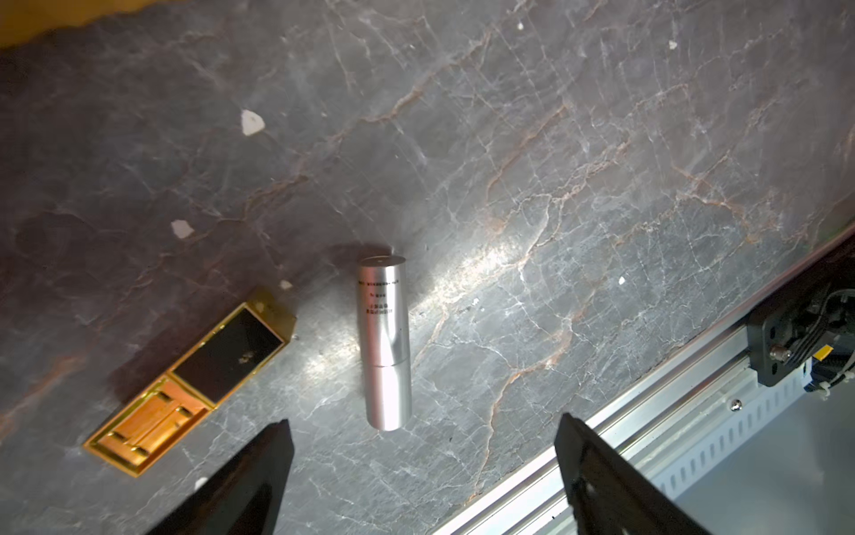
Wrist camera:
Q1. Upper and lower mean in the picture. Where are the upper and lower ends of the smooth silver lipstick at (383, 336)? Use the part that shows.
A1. (377, 251) and (391, 431)

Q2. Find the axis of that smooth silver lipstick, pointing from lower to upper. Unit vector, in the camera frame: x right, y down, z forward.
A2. [-0.04, -0.97, -0.25]

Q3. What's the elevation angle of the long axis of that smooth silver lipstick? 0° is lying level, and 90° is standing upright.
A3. 0°

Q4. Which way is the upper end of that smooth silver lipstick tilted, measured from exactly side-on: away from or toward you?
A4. Toward me

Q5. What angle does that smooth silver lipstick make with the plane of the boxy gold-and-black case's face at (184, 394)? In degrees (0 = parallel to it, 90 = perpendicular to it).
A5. 2°

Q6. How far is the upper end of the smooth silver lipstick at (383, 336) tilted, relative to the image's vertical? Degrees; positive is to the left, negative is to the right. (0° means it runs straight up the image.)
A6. 5

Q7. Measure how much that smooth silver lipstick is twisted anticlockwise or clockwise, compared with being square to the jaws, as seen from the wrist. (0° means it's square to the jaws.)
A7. 2° anticlockwise

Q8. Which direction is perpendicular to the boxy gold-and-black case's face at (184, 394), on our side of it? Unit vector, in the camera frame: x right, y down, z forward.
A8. [0.27, 0.26, -0.93]

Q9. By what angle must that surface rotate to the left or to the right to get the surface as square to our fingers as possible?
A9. Turn it 15° to the left

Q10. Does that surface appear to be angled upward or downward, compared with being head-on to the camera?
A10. Downward

